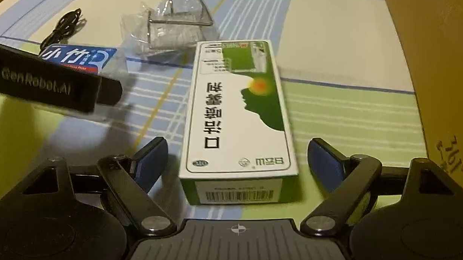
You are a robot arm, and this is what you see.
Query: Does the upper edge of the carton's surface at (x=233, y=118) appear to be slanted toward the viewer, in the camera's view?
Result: no
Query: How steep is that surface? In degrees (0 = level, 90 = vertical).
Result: 0 degrees
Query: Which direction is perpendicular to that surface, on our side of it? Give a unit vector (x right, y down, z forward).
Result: [-0.02, -0.60, -0.80]
